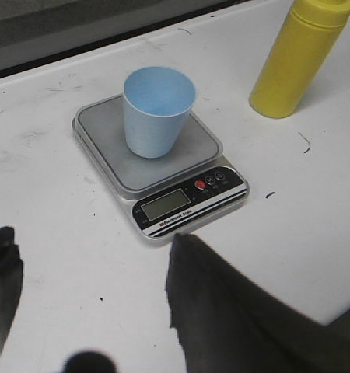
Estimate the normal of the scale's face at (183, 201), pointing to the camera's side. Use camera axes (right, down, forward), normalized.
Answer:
x=0.24, y=-0.48, z=-0.84
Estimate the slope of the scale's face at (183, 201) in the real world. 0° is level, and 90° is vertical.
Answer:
6°
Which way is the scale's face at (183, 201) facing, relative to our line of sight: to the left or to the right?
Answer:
right
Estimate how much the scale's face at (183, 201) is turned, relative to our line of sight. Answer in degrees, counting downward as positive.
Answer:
-28
